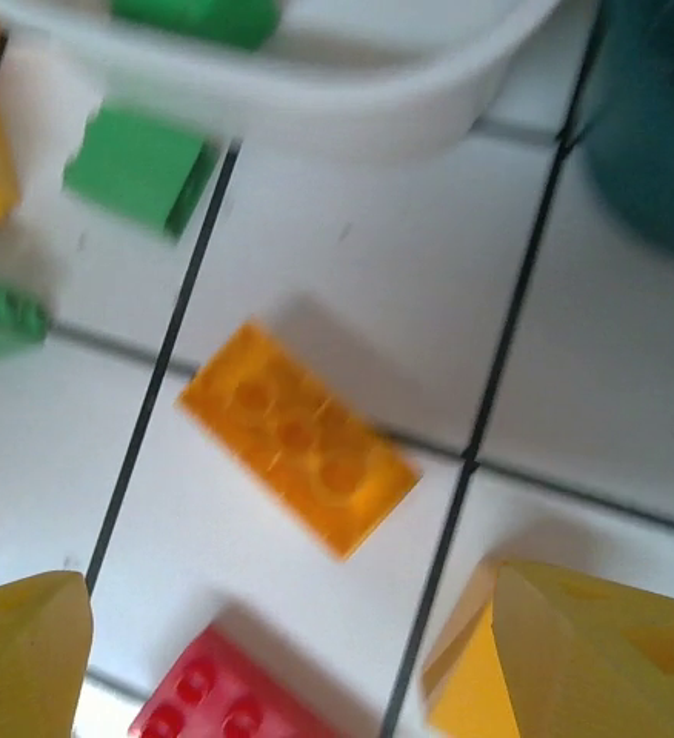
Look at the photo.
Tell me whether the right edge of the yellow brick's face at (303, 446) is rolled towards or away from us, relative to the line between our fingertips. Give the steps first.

Normal (right, down, forward): (-0.08, -0.15, -0.99)
Line between the fingertips: (1.00, -0.02, 0.09)
Result: towards us

